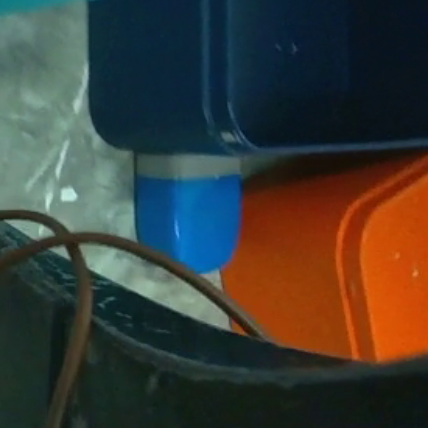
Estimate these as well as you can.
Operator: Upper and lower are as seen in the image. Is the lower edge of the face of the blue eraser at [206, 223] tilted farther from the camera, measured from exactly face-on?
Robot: yep
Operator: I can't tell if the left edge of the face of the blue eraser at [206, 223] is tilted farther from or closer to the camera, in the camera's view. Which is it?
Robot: closer
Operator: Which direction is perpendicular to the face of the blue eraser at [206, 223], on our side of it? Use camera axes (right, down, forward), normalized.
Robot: [0.79, 0.15, -0.59]
